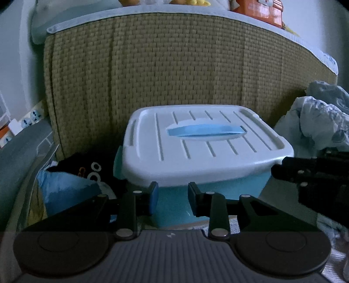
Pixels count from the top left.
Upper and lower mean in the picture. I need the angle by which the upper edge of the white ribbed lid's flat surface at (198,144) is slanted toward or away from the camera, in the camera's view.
Away by 57°.
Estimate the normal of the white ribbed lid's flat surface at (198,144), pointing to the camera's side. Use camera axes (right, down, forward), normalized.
x=0.03, y=-0.84, z=-0.54
